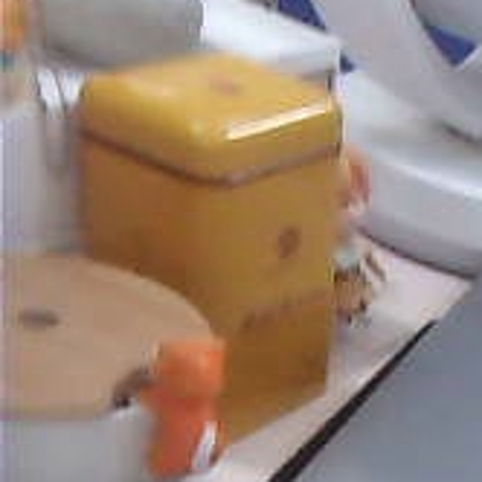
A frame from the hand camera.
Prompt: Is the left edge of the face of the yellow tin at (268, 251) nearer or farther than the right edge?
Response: nearer

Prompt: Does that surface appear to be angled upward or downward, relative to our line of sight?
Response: down

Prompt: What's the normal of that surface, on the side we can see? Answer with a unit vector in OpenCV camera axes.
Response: [0.76, 0.32, -0.57]

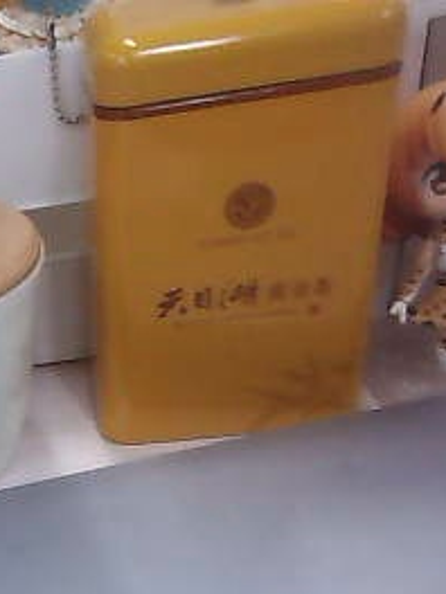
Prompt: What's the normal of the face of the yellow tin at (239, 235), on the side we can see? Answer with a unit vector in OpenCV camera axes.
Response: [0.18, 0.41, -0.89]

